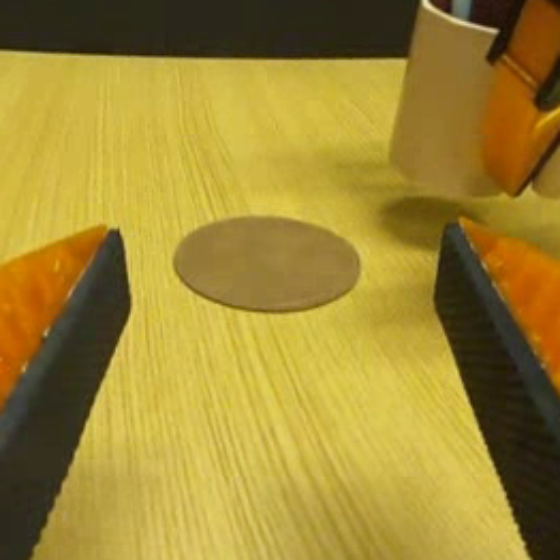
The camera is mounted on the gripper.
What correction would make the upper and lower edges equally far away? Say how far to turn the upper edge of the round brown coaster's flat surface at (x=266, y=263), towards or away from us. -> turn it 52° towards us
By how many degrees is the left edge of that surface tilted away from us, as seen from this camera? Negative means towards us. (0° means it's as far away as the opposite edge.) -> -8
